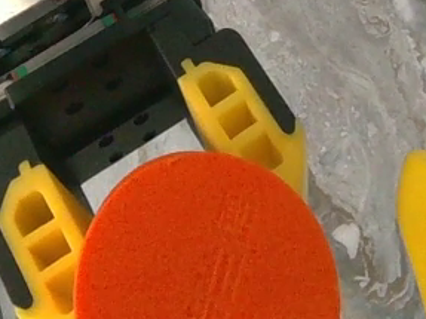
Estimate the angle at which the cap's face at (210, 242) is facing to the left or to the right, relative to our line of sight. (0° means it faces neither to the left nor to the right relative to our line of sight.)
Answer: 7° right
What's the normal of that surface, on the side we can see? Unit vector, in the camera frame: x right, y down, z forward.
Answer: x=0.13, y=-0.09, z=-0.99
